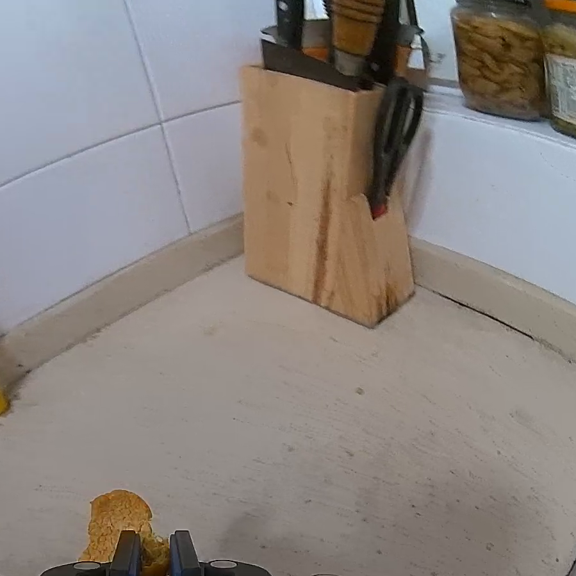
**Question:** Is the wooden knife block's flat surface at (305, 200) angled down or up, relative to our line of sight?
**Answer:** Down

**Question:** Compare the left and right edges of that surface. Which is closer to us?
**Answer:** The right edge

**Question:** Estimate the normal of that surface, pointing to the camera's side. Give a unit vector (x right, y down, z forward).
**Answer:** [-0.66, 0.42, -0.63]

